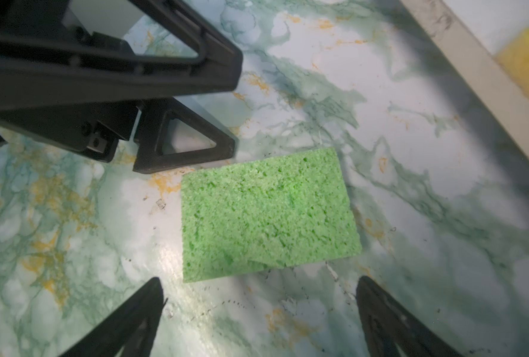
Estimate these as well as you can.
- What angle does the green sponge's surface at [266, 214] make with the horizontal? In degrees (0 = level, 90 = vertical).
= 1°
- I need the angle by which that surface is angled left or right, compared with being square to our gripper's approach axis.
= 8° left
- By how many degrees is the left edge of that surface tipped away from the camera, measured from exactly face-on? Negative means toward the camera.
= 3
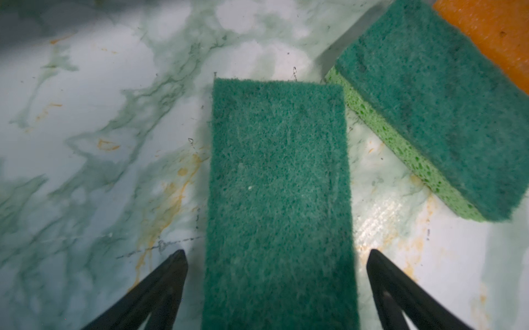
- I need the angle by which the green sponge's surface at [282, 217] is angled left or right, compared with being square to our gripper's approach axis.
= 4° right
